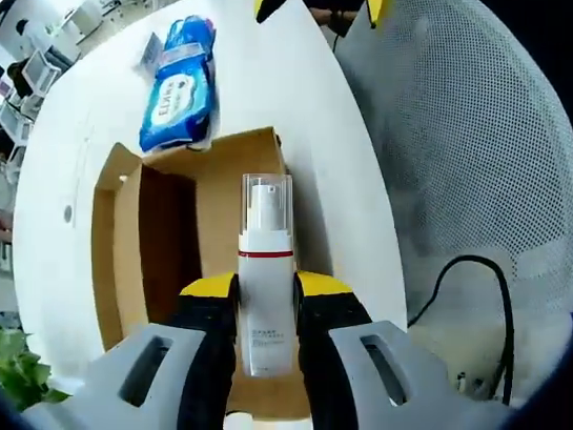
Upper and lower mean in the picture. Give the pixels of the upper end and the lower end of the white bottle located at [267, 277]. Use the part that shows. [268, 174] and [266, 377]
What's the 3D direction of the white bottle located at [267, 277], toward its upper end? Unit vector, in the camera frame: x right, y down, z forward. [-0.01, -0.99, 0.13]
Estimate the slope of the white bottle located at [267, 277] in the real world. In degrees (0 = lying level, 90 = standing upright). 1°
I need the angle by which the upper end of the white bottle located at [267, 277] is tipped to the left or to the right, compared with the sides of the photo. 0°
